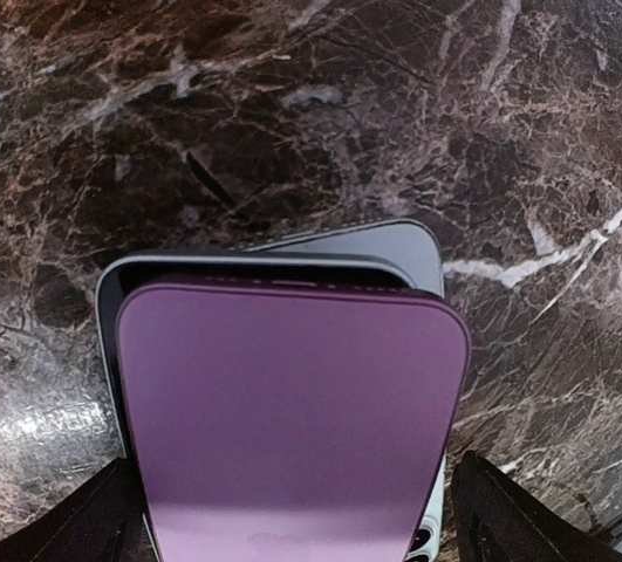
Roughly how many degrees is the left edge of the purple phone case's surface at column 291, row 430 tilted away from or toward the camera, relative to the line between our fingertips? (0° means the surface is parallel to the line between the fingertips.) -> Toward by 6°
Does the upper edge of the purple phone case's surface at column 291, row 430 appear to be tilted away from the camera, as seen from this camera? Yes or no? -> No
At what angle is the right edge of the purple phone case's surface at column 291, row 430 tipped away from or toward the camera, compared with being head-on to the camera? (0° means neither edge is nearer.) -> Away by 6°
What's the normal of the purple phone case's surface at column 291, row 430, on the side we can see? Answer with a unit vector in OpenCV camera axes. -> (0.14, 0.26, -0.96)
